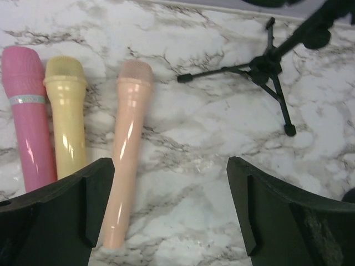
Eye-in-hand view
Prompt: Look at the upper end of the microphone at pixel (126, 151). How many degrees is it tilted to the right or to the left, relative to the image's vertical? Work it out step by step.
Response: Ends: upper (135, 60); lower (116, 249)
Result: 6° to the right.

